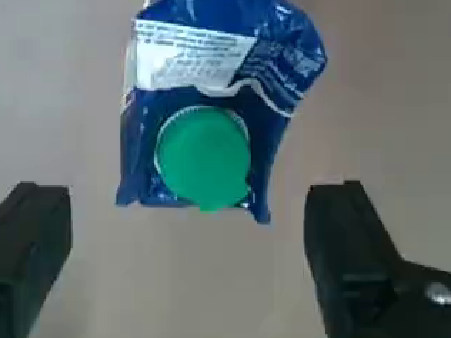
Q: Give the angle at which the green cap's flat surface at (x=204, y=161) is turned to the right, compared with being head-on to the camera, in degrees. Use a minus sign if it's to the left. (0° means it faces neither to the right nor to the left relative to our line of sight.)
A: 5
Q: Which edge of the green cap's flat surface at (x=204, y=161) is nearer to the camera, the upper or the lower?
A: Upper
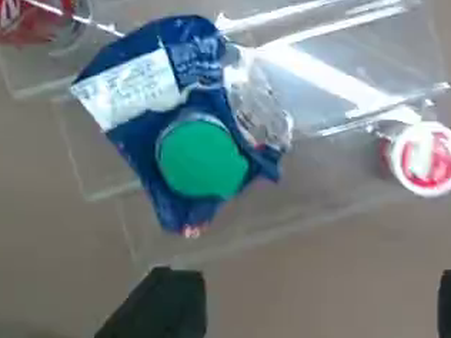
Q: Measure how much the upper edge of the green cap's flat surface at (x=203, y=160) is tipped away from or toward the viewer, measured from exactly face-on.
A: Toward by 17°
